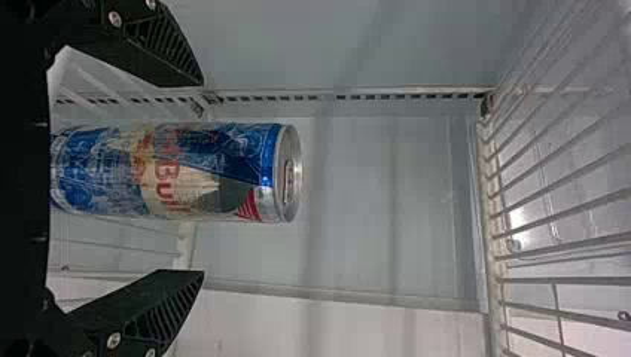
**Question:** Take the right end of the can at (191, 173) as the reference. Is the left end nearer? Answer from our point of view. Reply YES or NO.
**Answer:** NO

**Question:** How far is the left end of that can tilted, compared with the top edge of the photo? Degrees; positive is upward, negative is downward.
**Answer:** 0

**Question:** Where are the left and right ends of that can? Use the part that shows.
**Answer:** (51, 172) and (301, 173)

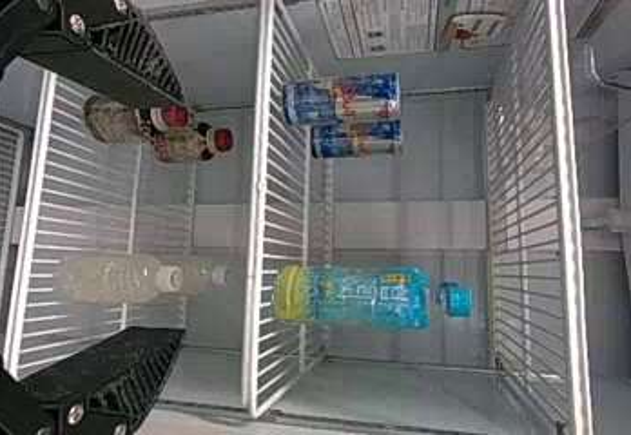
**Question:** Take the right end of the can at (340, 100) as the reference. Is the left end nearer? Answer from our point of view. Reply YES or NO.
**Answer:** NO

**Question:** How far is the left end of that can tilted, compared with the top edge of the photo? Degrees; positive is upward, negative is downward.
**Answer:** -5

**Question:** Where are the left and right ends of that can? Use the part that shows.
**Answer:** (283, 105) and (399, 94)

